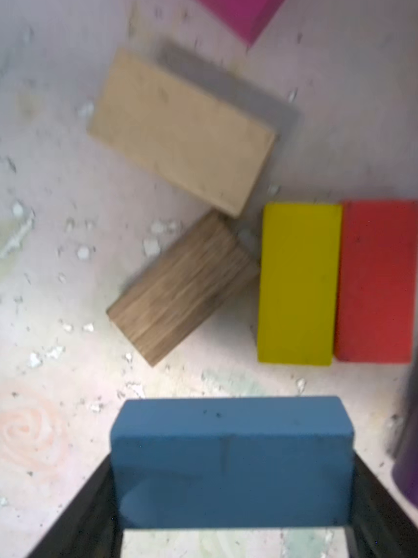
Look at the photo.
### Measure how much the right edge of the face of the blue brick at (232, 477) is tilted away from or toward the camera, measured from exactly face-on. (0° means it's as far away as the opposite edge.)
1 degree toward the camera

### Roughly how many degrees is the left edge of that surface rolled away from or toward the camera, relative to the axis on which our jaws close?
1 degree away from the camera

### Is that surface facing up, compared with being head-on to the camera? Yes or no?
No

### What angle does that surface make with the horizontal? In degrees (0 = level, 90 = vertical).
5 degrees

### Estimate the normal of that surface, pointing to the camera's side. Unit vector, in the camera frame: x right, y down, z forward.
x=-0.07, y=0.22, z=-0.97

